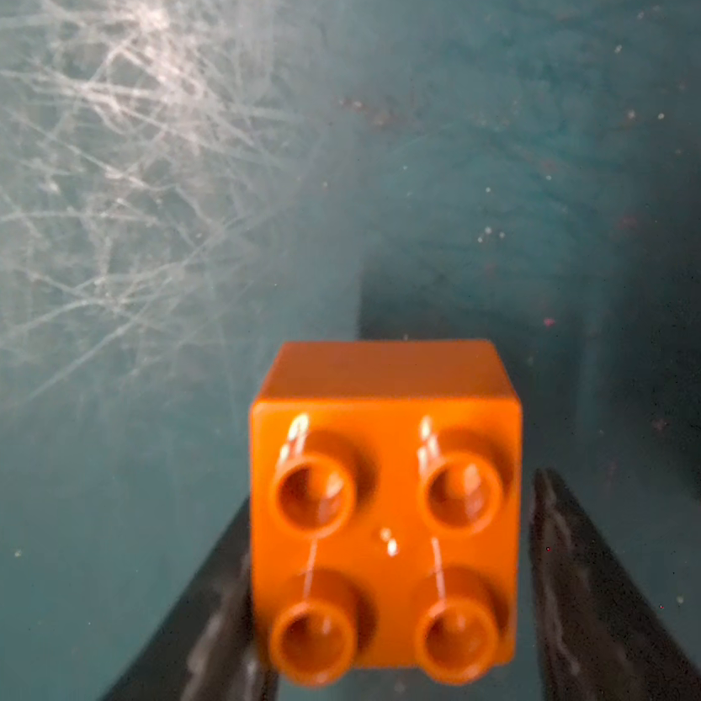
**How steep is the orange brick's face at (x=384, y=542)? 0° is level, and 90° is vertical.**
4 deg

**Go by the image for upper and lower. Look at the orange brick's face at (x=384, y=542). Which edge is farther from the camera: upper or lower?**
Lower

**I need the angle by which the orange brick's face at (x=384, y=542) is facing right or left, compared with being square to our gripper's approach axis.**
2 deg right

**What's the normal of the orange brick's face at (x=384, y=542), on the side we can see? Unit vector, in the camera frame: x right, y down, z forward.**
x=-0.04, y=0.27, z=-0.96

